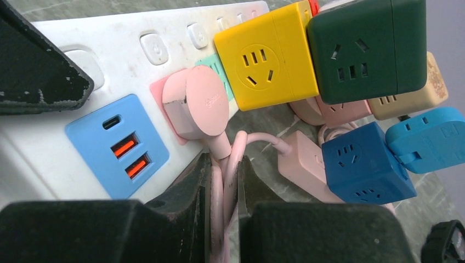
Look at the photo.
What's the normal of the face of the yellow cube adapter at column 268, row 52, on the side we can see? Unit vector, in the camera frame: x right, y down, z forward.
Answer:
(-0.32, 0.47, -0.82)
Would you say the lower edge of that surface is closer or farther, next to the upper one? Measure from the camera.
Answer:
farther
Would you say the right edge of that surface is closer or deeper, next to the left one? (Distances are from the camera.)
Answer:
closer
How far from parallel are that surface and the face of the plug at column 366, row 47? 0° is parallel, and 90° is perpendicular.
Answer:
2°
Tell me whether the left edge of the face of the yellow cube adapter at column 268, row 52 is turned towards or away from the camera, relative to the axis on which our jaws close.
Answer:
away
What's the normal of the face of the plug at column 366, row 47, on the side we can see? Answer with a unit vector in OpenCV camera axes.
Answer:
(-0.34, 0.44, -0.83)
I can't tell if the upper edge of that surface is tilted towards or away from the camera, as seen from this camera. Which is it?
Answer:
towards
